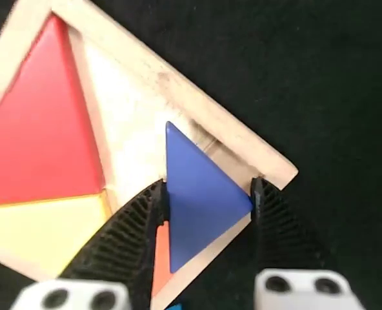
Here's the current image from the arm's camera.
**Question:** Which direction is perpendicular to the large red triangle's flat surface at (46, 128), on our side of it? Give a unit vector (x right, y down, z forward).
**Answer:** [-0.01, 0.37, -0.93]

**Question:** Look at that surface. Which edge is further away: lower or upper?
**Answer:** the lower edge

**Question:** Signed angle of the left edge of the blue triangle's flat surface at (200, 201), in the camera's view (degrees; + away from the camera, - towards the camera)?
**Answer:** 2

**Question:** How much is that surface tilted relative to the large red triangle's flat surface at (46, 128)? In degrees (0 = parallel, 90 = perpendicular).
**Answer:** 5 degrees

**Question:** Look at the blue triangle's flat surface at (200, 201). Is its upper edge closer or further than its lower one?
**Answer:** closer

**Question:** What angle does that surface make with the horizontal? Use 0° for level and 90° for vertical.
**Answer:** 7 degrees

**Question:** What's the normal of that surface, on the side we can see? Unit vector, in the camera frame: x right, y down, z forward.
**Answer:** [-0.06, 0.30, -0.95]

